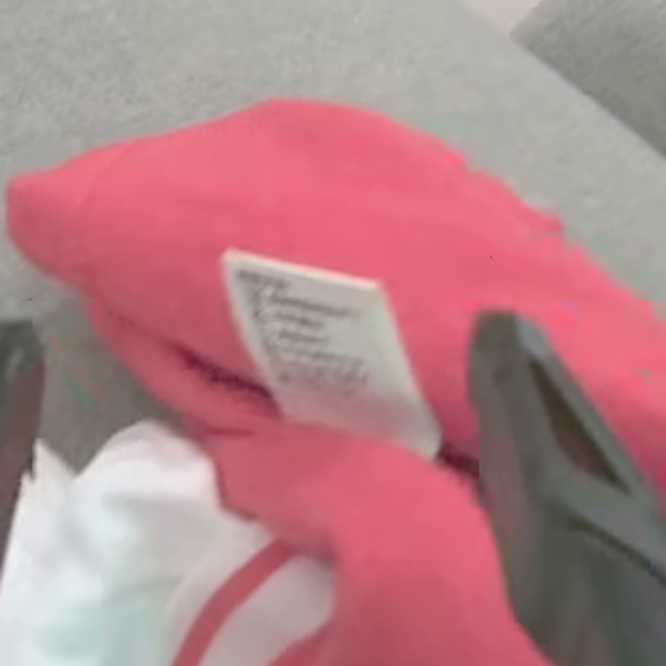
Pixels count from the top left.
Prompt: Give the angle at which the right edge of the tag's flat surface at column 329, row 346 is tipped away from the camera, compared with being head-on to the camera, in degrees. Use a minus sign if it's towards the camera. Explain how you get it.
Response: Normal (right, down, forward): (-0.45, 0.36, -0.82)
Result: -29

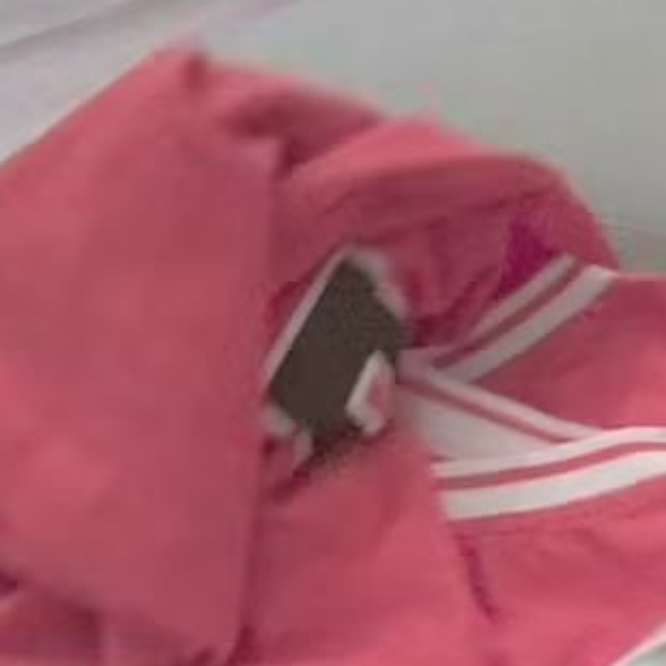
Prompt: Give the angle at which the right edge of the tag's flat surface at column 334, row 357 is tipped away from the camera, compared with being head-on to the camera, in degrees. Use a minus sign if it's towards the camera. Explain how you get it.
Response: Normal (right, down, forward): (0.71, 0.02, -0.71)
Result: 45

